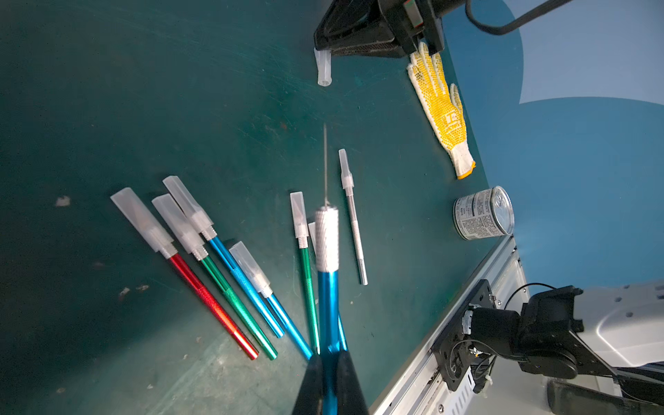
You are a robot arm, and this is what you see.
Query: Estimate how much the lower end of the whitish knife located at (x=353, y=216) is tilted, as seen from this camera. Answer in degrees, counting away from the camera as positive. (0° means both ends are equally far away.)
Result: -1
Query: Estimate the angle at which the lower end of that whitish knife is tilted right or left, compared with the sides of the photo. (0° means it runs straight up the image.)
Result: Right by 10 degrees
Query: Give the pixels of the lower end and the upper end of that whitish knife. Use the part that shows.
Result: (x=364, y=285) and (x=341, y=149)
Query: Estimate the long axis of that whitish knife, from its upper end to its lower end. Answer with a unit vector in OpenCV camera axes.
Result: x=0.18, y=0.98, z=-0.07
